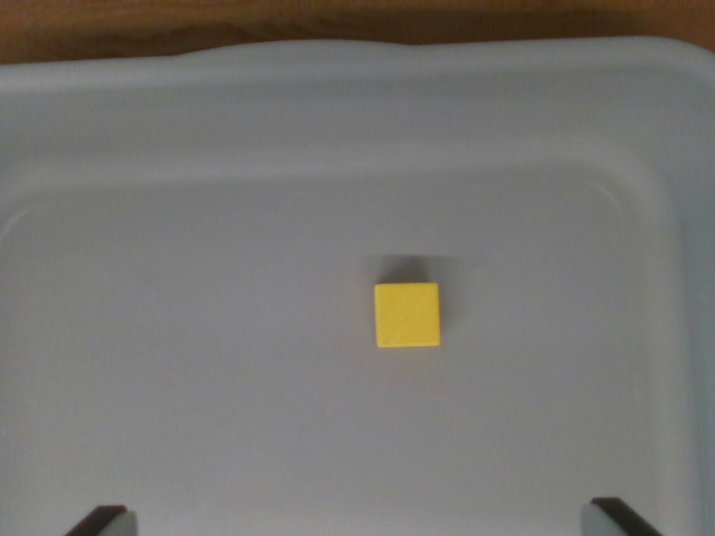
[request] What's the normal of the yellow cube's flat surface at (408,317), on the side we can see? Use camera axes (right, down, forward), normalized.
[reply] (0.01, -0.13, -0.99)
